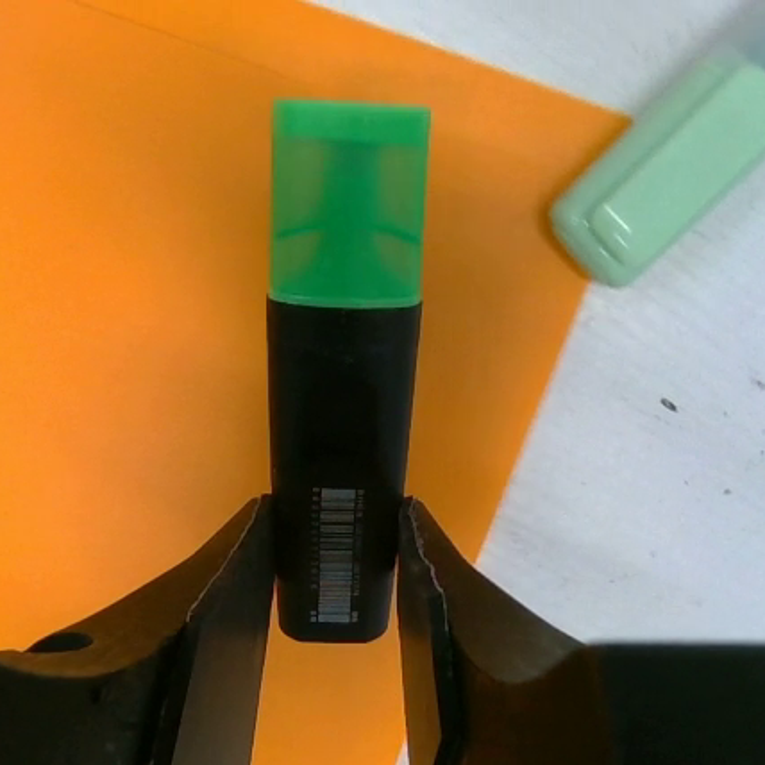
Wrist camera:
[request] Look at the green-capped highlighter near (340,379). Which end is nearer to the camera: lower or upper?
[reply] upper
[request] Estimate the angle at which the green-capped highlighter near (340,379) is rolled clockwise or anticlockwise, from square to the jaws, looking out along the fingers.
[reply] clockwise by 4°
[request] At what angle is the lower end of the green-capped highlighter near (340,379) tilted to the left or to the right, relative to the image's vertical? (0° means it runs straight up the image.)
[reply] left by 3°
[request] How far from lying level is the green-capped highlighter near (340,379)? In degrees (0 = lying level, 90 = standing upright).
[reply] 8°
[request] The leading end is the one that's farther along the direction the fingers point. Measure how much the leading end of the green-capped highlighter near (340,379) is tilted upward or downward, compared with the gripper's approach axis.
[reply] up by 64°
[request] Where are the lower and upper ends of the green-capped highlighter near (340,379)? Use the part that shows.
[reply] (327,640) and (355,103)
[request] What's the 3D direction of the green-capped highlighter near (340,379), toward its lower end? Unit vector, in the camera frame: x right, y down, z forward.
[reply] x=-0.07, y=0.94, z=0.34
